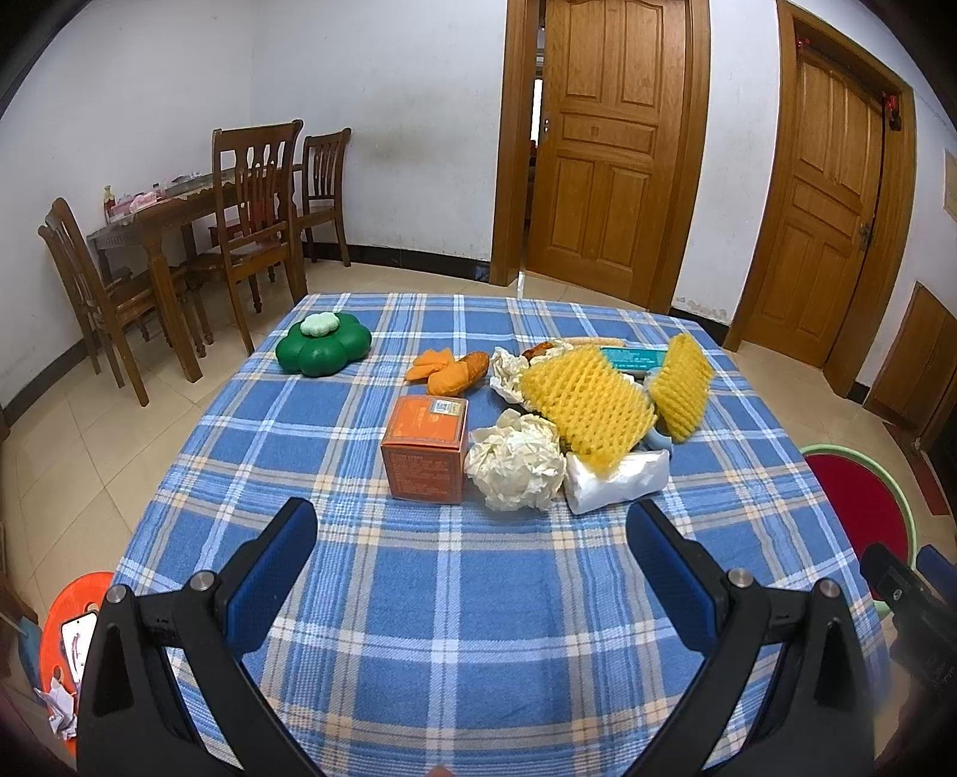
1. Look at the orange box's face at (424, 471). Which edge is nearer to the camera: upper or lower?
upper
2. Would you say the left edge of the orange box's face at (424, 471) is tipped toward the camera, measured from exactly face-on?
no
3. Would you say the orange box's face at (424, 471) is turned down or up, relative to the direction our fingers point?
down
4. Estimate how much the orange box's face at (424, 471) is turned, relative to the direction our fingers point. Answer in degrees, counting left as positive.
6
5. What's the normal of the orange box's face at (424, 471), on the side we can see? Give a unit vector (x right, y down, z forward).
x=-0.08, y=0.57, z=-0.82
